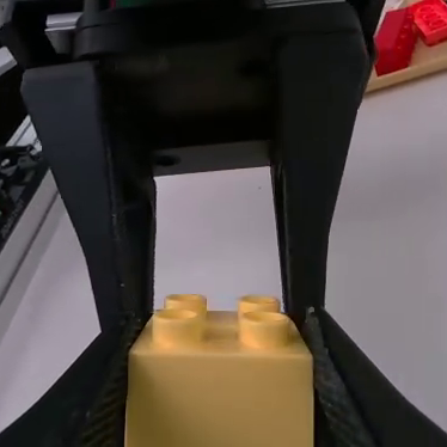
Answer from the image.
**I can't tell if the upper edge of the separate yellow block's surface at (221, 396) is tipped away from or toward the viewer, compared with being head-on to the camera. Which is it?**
Toward.

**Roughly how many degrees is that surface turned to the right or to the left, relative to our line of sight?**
Left by 1 degree.

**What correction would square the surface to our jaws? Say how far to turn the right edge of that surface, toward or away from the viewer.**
Turn it away from the viewer by 1 degree.

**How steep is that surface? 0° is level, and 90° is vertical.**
55 degrees.

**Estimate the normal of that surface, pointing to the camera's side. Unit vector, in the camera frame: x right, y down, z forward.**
(-0.01, 0.12, -0.99)

